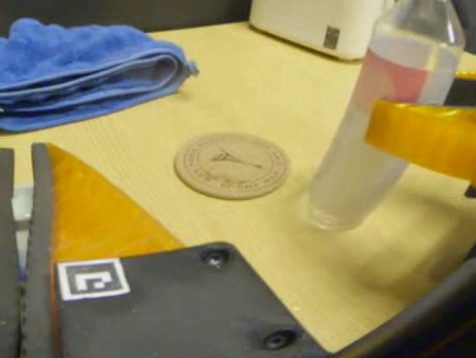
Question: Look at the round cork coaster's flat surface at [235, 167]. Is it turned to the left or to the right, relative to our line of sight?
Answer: right

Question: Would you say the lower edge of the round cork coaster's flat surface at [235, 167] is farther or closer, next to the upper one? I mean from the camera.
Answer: closer

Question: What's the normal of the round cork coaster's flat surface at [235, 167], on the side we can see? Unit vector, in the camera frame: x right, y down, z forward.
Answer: x=0.20, y=-0.74, z=-0.64

